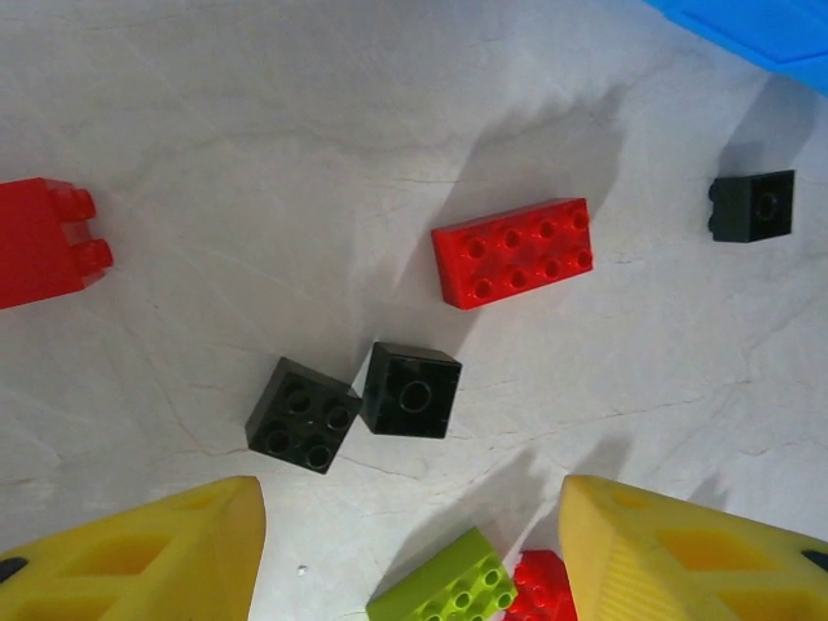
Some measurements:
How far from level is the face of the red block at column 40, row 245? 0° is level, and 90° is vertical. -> 1°.
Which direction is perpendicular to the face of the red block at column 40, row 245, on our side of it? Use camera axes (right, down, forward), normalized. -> [0.38, 0.17, -0.91]
